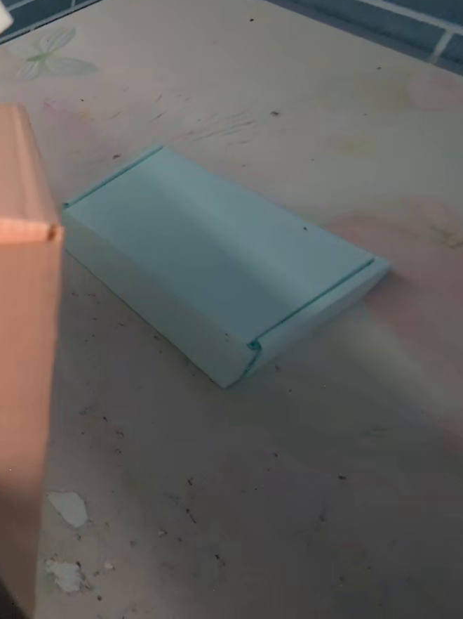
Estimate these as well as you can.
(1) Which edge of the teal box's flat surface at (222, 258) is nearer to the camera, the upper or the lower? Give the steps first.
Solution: Normal (right, down, forward): (0.25, -0.56, -0.79)
Result: the lower edge
